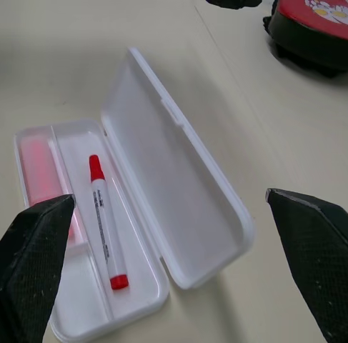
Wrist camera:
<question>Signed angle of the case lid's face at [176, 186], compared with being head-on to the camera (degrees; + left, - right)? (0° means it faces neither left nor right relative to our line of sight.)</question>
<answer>56</answer>
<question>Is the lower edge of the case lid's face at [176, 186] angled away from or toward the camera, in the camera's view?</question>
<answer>away</answer>
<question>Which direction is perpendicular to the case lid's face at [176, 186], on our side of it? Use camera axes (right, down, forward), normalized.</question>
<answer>[-0.83, 0.10, -0.55]</answer>
